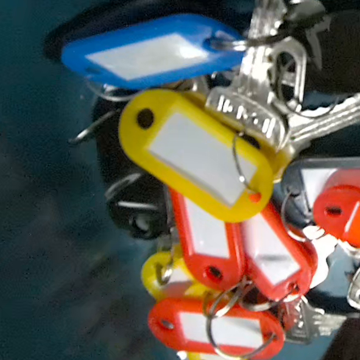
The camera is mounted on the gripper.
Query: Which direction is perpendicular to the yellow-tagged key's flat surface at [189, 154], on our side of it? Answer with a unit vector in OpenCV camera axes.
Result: (-0.43, 0.32, -0.84)
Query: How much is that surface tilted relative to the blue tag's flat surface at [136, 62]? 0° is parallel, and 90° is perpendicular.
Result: 29°
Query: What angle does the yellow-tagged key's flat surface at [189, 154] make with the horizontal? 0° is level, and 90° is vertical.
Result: 14°
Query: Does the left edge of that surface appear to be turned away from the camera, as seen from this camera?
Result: yes
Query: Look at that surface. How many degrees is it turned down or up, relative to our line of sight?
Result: 18° down
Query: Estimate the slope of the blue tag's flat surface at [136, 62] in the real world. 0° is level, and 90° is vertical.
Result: 23°
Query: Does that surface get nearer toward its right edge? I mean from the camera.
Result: yes
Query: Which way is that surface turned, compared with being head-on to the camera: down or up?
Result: down
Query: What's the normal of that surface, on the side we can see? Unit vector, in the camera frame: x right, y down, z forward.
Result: (-0.33, 0.74, -0.59)
